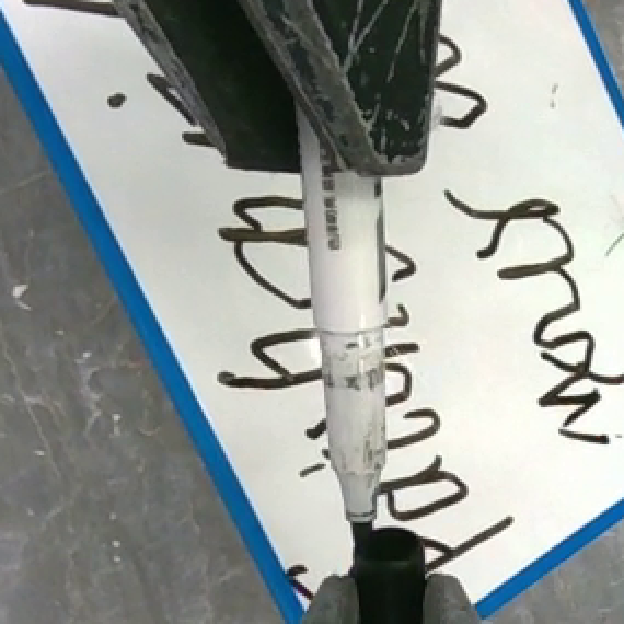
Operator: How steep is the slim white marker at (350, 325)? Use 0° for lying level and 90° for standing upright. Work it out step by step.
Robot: Ends: upper (337, 113); lower (362, 524)
Axis, lower to upper (right, down, forward): [-0.07, -0.96, -0.28]
Up: [-0.24, 0.04, -0.97]
Result: 14°
